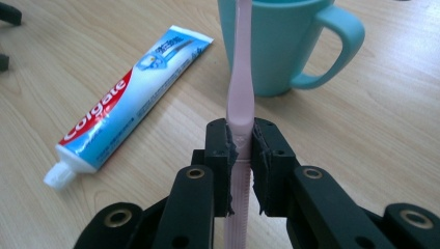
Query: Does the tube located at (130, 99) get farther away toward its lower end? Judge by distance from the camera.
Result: no
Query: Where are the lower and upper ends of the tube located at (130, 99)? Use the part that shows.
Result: (52, 187) and (198, 23)
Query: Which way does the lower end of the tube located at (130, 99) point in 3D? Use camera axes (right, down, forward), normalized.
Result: x=-0.43, y=0.75, z=-0.49
